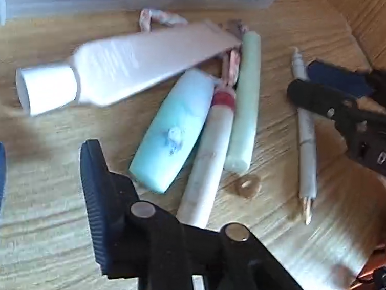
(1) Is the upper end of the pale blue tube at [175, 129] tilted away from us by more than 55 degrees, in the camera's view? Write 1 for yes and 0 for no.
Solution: 0
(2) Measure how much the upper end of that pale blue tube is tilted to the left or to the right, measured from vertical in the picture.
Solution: to the right by 27 degrees
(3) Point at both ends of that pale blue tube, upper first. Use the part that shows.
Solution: [202, 71] and [145, 186]
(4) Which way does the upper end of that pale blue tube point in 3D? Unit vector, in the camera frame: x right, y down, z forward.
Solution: (0.35, -0.77, 0.54)
